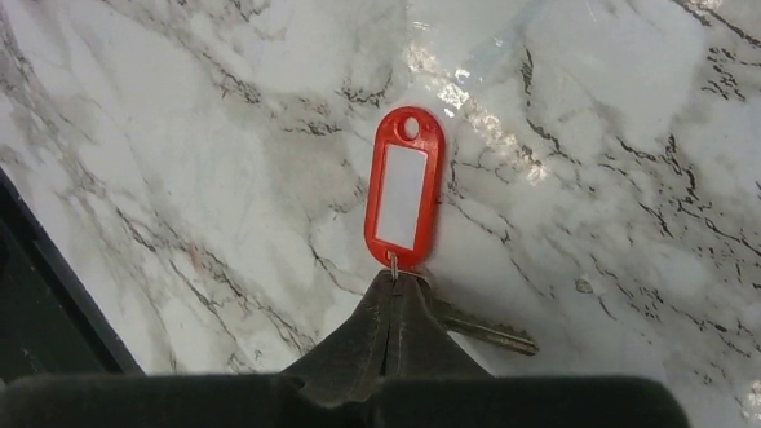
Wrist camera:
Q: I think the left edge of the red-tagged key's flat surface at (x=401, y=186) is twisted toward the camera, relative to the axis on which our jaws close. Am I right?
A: no
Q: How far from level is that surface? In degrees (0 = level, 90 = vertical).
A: 3 degrees
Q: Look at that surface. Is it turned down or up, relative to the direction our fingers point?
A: up
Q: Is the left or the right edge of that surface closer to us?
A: right
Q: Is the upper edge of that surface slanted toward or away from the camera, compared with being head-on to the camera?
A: toward
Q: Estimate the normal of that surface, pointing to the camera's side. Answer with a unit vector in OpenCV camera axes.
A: x=-0.53, y=0.19, z=-0.82
